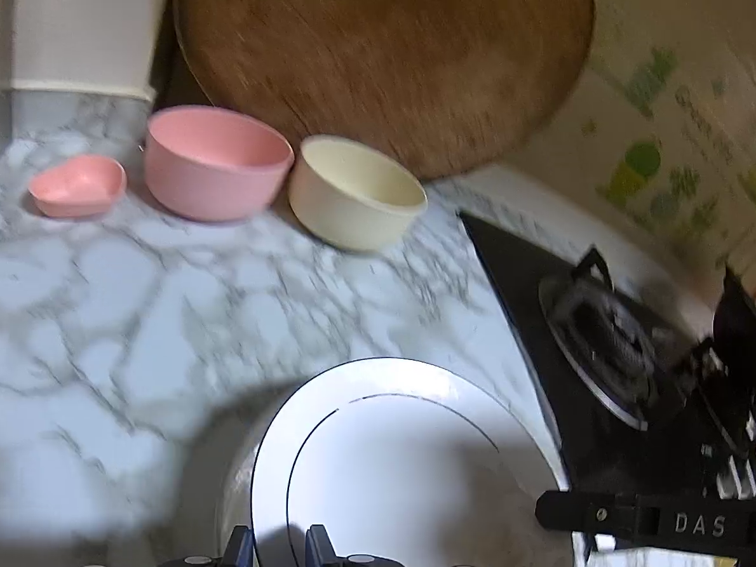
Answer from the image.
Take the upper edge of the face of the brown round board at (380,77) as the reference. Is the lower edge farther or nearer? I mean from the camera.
farther
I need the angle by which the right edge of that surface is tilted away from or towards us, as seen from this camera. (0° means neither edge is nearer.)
17° away
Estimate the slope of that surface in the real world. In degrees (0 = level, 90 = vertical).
87°
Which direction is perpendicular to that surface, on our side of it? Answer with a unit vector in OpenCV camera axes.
[0.24, 0.72, -0.65]
